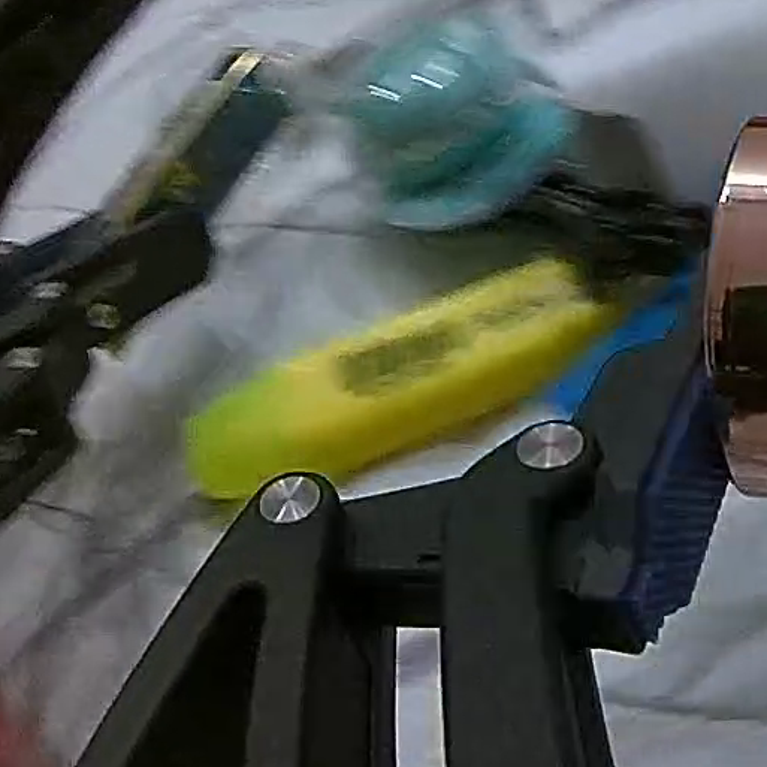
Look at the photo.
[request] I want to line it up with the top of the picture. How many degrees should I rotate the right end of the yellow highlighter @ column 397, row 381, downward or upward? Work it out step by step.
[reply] Ends: right column 610, row 289; left column 188, row 465
Result: Turn it 23 degrees downward.
